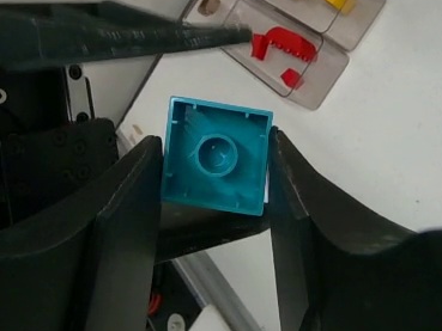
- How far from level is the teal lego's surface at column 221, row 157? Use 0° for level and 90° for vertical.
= 41 degrees.
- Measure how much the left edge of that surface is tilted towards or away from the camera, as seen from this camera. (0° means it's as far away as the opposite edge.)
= 2 degrees away.
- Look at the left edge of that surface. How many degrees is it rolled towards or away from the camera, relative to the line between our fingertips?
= 0 degrees.
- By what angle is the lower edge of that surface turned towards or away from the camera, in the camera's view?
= 1 degree towards.
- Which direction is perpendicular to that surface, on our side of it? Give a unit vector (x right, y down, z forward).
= (-0.03, 0.00, -1.00)
